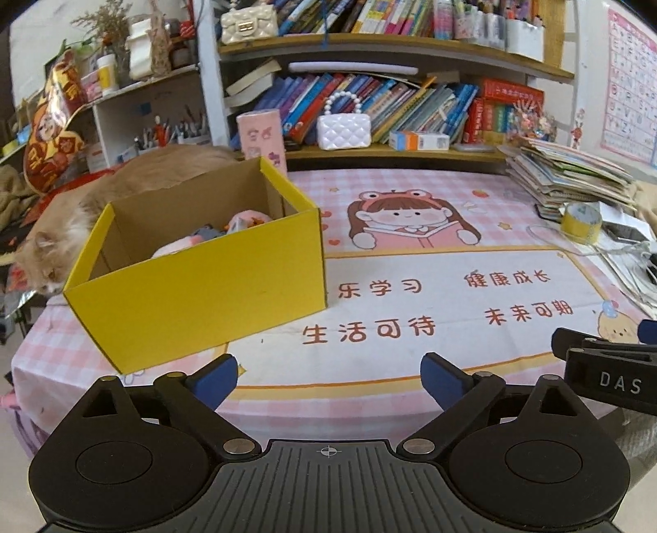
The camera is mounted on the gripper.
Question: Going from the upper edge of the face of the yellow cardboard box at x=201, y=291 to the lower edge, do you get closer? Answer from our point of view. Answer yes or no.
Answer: no

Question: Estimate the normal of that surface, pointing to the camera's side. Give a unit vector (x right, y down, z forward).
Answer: (0.41, 0.54, -0.74)

